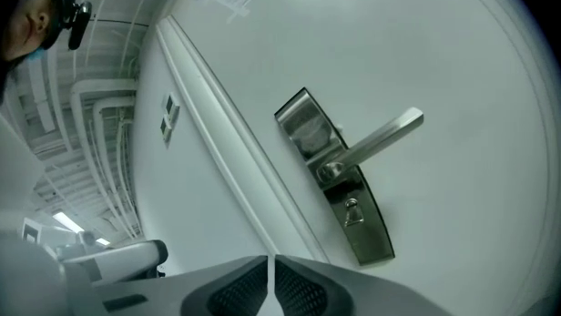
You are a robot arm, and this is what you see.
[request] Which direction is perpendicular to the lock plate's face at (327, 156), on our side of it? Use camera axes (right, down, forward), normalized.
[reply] (-0.46, 0.11, -0.88)
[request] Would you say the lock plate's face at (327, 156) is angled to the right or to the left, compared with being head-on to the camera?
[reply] to the left
